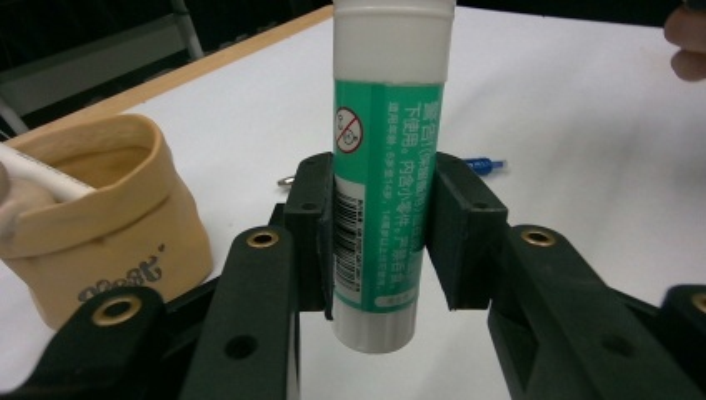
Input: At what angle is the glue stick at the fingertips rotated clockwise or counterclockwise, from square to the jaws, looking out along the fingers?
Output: 0 degrees
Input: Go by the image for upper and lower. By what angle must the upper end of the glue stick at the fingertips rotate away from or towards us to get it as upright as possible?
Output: turn it towards us by 18 degrees
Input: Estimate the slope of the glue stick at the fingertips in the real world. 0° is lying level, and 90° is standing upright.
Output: 72 degrees
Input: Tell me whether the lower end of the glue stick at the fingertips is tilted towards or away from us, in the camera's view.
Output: away
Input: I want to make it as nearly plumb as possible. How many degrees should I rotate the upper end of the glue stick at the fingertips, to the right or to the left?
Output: turn it left by 4 degrees
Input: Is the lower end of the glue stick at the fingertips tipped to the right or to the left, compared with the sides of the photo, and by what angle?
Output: left by 2 degrees
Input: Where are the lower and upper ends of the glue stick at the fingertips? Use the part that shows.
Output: (376, 353) and (388, 0)
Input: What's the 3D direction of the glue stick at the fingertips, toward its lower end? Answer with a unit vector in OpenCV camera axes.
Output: x=0.00, y=0.90, z=0.43
